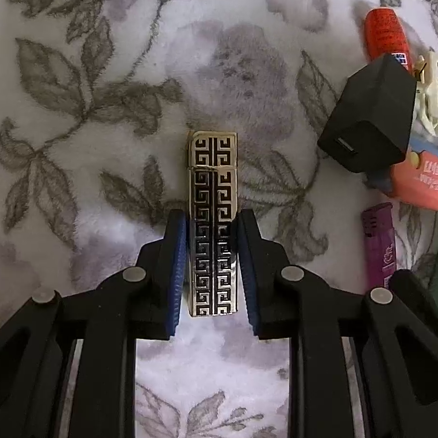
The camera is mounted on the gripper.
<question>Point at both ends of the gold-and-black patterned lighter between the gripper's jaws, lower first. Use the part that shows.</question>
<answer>(x=211, y=317) and (x=214, y=130)</answer>
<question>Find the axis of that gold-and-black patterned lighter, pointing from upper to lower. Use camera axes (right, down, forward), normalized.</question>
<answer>(-0.01, 0.98, 0.18)</answer>
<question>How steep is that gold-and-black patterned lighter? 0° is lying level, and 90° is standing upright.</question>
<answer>5 deg</answer>
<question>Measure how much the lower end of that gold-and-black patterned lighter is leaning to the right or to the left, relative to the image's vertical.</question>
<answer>left by 1 deg</answer>
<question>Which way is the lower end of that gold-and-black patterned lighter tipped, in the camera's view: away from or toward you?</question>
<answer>away</answer>
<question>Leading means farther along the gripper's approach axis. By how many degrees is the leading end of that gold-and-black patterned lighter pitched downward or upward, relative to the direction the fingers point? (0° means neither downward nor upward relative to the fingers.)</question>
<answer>up by 70 deg</answer>
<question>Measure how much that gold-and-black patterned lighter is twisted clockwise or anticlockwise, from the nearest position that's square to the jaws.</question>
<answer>0 deg</answer>
